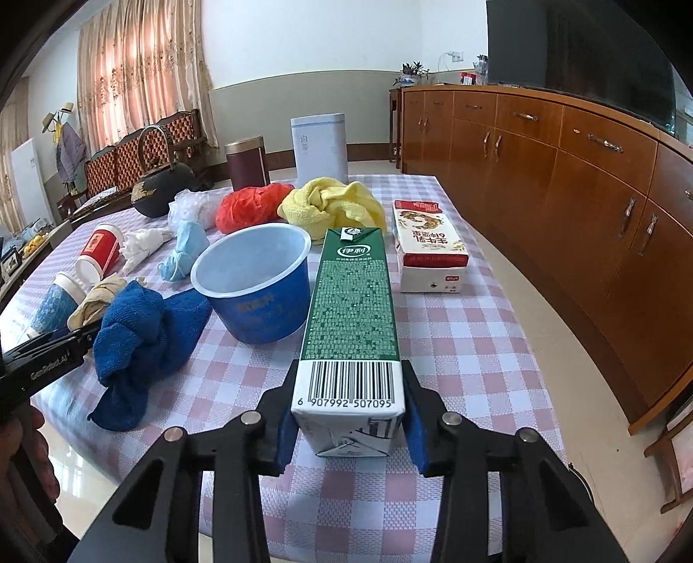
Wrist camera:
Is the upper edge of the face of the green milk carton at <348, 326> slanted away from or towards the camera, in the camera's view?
away
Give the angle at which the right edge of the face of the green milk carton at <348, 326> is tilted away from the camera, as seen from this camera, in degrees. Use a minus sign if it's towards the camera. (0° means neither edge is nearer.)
-3
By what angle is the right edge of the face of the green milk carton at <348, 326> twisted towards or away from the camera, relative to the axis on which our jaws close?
towards by 2°
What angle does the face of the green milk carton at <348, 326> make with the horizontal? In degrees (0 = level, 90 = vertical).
1°
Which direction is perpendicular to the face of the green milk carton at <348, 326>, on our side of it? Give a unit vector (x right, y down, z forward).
[-0.04, -0.80, -0.60]
